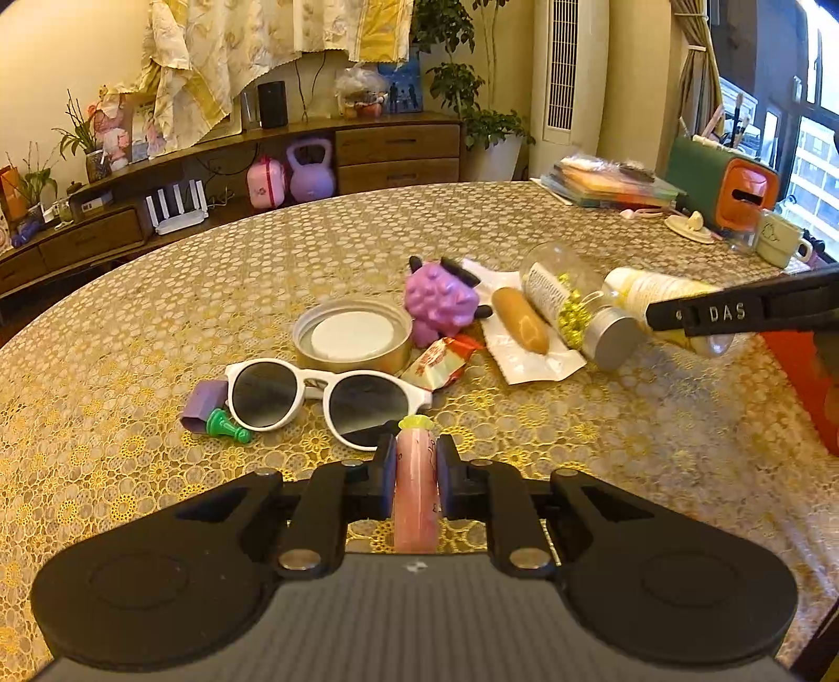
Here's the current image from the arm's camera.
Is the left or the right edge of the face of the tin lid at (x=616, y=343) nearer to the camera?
Left
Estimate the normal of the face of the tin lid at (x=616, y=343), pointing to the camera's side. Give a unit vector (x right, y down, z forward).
x=0.22, y=0.47, z=-0.86
